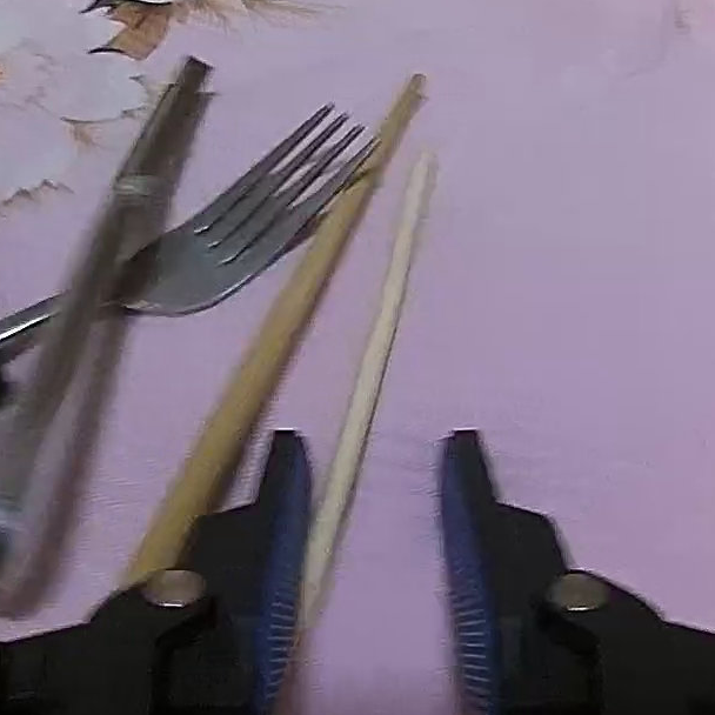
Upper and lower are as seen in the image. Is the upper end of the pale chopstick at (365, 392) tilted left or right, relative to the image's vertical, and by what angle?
Right by 15°
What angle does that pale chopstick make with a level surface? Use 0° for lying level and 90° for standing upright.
2°
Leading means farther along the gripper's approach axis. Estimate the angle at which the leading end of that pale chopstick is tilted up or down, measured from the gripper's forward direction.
Up by 33°
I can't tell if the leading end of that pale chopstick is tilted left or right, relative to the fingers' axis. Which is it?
Right
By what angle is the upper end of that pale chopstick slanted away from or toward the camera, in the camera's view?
Away by 35°
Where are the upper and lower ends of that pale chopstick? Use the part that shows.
(430, 153) and (299, 628)
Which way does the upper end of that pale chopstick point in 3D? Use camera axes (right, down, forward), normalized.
x=0.23, y=-0.80, z=0.55
